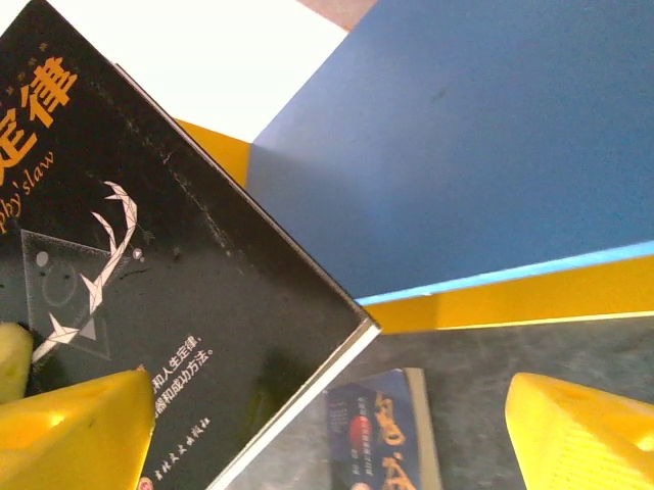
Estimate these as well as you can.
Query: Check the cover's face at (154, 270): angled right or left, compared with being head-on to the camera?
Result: left
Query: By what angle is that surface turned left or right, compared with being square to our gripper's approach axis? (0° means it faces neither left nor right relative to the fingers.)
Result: 23° left
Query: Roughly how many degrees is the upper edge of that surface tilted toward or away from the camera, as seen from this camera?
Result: 5° away
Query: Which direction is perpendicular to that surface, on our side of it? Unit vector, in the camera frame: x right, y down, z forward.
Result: [-0.34, -0.12, -0.93]
